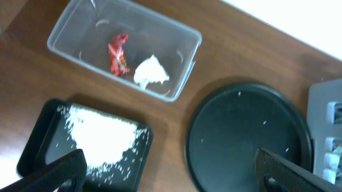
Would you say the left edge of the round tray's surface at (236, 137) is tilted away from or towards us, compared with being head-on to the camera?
Towards
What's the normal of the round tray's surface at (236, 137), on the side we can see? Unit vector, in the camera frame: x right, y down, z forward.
(0.11, -0.17, -0.98)
